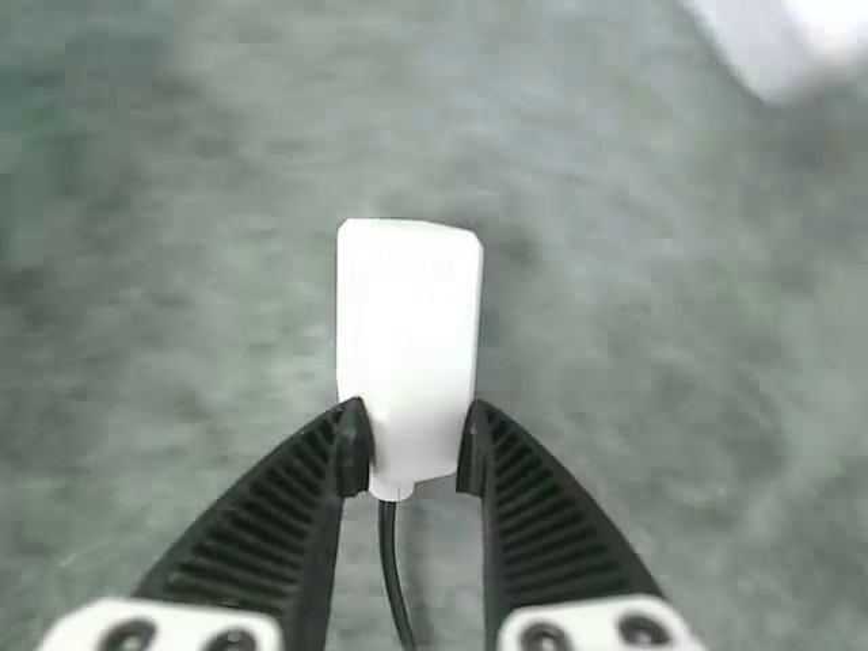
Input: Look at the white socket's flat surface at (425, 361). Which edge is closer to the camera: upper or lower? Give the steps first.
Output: Normal (right, down, forward): [0.27, 0.28, -0.92]
Result: upper
